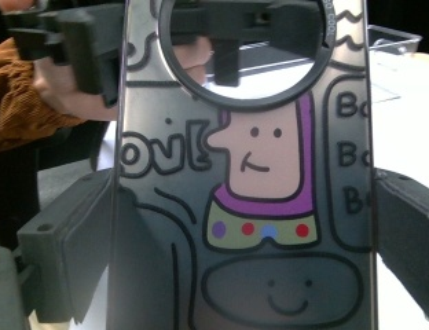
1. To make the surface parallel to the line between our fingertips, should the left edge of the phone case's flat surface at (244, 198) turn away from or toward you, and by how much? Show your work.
Normal (right, down, forward): [-0.06, -0.07, -1.00]
Line between the fingertips: [1.00, 0.01, 0.01]
Result: turn it toward me by 4 degrees
